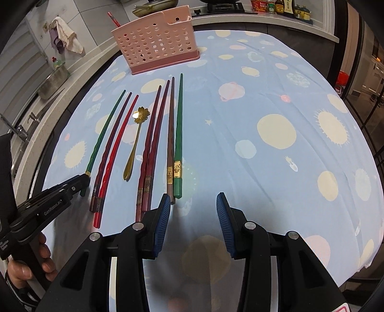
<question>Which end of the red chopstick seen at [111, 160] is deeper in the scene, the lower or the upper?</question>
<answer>upper</answer>
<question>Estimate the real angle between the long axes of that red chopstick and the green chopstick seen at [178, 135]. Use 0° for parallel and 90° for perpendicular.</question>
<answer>5 degrees</answer>
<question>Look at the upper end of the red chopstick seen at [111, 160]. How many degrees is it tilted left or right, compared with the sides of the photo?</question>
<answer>17 degrees right</answer>
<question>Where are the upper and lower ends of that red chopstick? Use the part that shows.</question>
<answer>[138, 95] and [96, 228]</answer>
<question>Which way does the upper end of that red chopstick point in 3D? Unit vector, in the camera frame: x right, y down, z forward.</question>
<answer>(0.06, -0.86, 0.50)</answer>
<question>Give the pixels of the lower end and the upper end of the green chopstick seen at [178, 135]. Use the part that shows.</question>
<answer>[177, 198] and [181, 73]</answer>
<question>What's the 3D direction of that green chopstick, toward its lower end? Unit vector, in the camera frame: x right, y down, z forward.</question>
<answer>(0.03, 0.85, -0.53)</answer>
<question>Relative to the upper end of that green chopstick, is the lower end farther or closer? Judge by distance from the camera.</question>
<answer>closer</answer>
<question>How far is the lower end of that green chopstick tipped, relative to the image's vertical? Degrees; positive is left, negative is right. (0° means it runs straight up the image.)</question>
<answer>2</answer>
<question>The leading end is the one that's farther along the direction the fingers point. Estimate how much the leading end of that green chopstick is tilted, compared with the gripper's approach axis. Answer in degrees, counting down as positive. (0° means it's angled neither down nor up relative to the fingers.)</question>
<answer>-45</answer>
